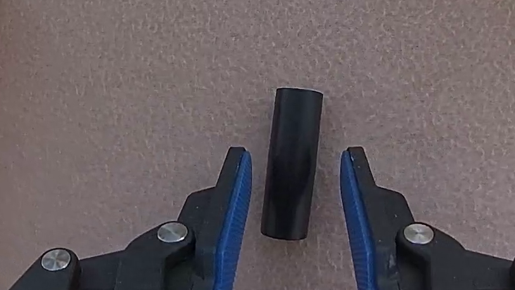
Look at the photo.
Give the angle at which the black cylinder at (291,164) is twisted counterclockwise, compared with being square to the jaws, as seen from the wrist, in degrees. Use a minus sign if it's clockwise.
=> -4
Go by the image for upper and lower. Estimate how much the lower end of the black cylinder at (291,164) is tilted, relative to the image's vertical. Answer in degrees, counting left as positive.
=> 4
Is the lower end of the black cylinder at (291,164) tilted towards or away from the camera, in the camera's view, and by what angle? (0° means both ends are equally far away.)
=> away from the camera by 5 degrees
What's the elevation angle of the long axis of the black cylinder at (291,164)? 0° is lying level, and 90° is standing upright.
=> 3 degrees
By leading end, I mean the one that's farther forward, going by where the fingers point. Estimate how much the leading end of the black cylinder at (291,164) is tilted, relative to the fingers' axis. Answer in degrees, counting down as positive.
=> -64
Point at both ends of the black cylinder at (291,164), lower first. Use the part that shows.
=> (286,240) and (297,88)
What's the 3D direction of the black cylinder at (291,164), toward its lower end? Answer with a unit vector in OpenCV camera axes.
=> (-0.08, 1.00, 0.04)
